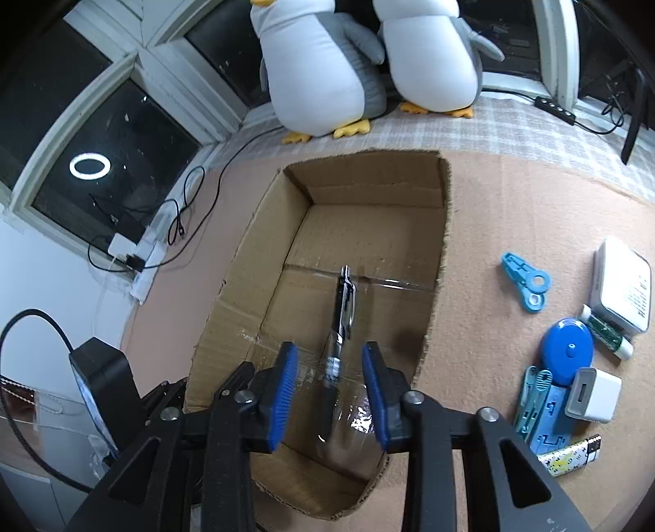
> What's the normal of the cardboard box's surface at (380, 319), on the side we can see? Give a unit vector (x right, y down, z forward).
x=-0.44, y=-0.43, z=-0.79
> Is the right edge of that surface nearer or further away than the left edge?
Nearer.
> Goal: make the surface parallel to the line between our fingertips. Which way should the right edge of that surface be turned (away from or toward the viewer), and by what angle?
Turn it 26° away from the viewer.
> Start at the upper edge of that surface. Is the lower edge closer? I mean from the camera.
Yep.
